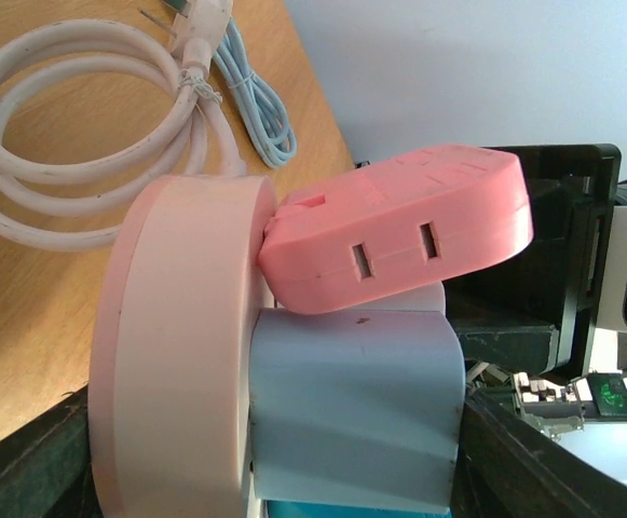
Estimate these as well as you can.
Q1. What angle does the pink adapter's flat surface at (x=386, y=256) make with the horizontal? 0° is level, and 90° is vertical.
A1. 73 degrees

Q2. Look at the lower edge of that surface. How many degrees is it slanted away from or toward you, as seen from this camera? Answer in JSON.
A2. {"direction": "away", "degrees": 11}

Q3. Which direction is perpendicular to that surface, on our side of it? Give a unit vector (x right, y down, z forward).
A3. x=-0.07, y=0.19, z=-0.98

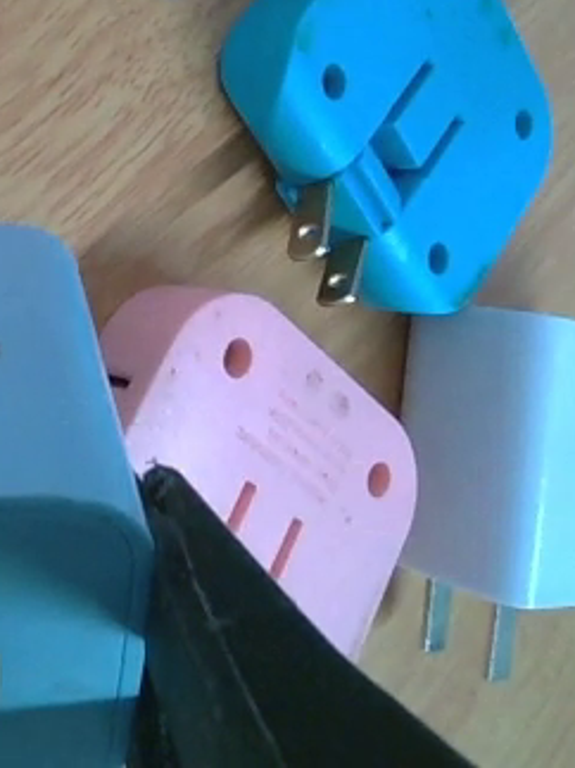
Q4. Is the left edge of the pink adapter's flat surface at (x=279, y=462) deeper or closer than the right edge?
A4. closer

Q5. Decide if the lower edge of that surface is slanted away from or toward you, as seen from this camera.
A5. away

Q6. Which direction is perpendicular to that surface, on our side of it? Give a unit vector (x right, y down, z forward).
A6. x=0.74, y=0.16, z=-0.66

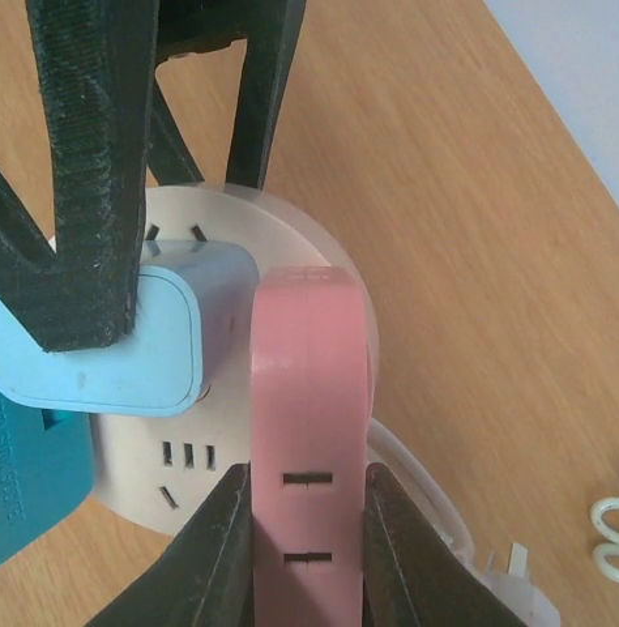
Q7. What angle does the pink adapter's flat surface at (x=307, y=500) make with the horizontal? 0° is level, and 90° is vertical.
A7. 36 degrees

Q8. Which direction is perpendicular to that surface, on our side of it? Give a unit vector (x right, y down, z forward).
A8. x=0.01, y=0.13, z=-0.99

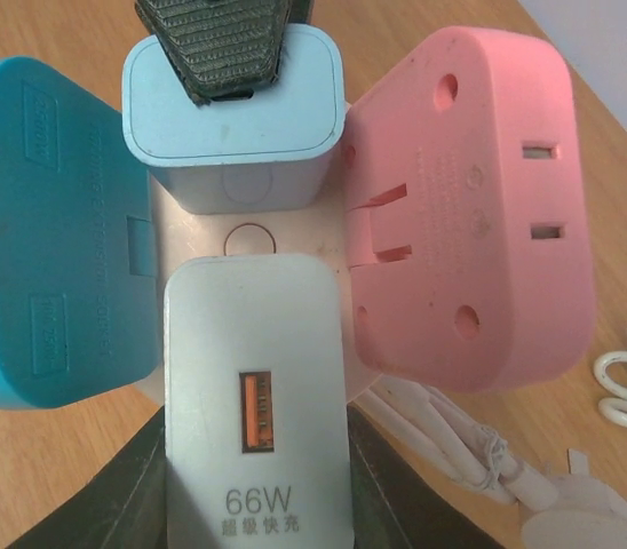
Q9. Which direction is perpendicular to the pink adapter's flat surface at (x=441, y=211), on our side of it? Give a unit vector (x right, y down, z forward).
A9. x=-0.94, y=0.03, z=-0.35

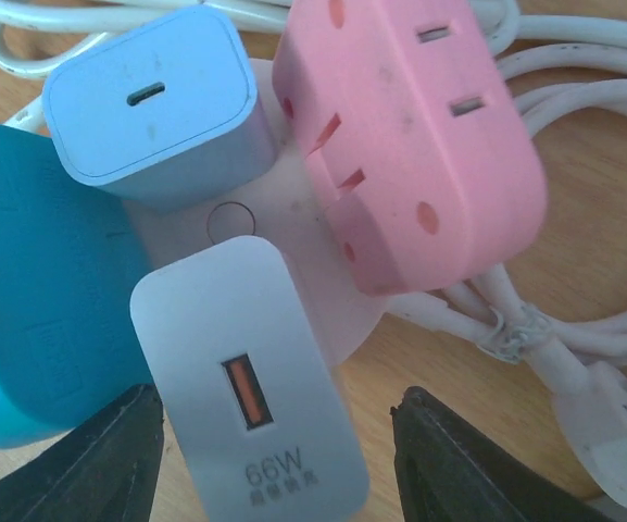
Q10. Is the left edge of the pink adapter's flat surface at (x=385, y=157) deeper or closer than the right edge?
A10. deeper

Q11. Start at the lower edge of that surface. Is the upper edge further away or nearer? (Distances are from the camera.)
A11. nearer

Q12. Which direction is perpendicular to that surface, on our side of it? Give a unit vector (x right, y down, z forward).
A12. x=-0.86, y=0.36, z=-0.36

